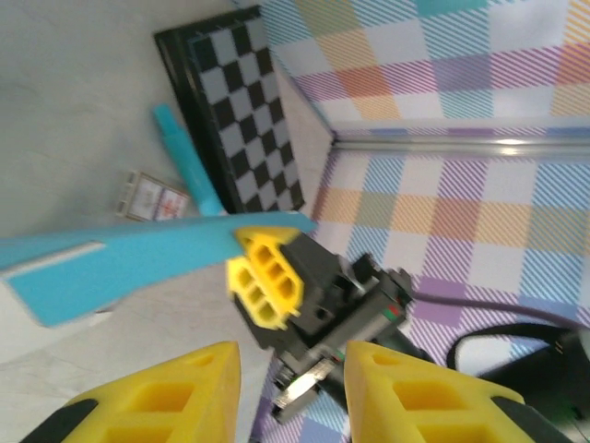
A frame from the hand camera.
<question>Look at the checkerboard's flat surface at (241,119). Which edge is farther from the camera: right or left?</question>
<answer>The right edge</answer>
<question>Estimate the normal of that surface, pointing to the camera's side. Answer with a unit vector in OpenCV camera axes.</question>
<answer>(0.84, 0.13, -0.53)</answer>
